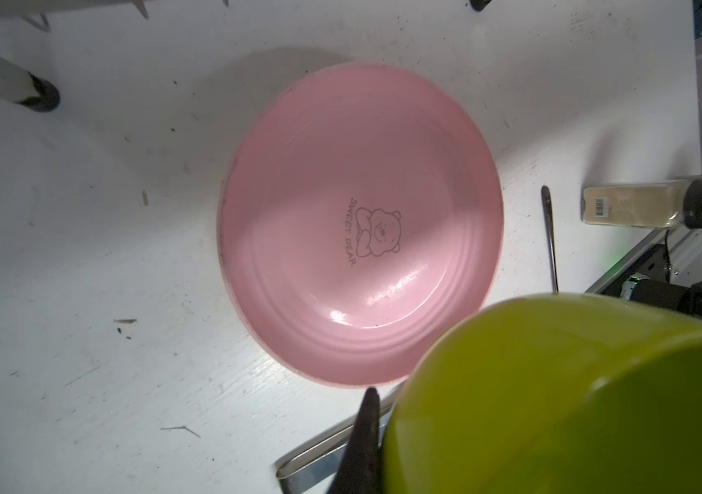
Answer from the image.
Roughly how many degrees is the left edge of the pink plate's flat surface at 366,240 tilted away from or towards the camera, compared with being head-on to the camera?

20° towards the camera

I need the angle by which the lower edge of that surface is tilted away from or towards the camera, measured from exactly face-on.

7° away from the camera

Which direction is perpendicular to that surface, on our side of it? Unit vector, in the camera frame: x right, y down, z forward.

[0.29, 0.13, -0.95]

